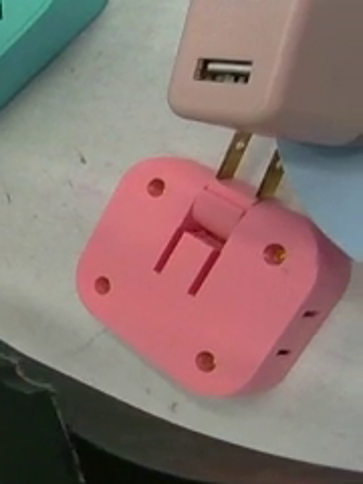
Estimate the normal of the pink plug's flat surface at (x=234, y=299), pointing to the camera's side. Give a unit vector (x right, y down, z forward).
x=-0.54, y=-0.06, z=-0.84

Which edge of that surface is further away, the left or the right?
The left edge.

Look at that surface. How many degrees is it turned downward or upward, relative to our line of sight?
1 degree upward.

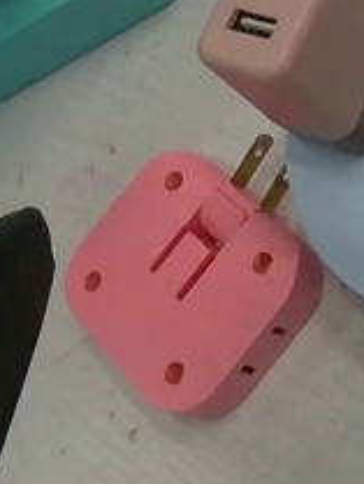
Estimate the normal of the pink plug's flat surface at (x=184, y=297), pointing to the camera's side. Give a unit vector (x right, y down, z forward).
x=-0.54, y=-0.29, z=-0.79

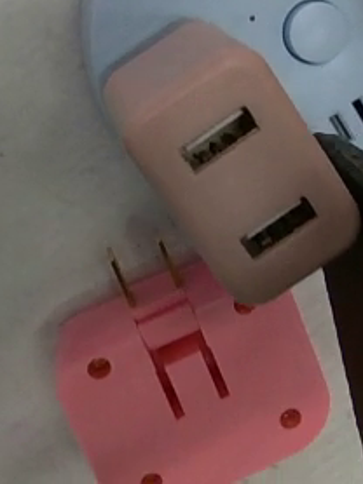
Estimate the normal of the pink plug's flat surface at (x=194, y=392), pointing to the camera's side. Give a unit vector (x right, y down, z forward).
x=0.19, y=0.36, z=-0.91

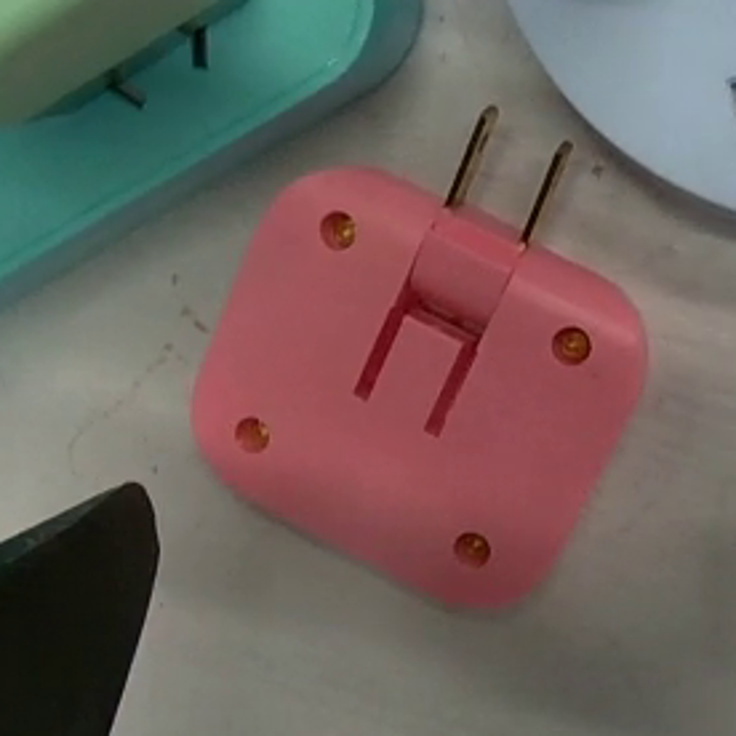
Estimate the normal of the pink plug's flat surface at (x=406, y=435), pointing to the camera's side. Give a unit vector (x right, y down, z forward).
x=-0.30, y=0.14, z=-0.94

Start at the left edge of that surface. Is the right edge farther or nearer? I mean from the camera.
Nearer.

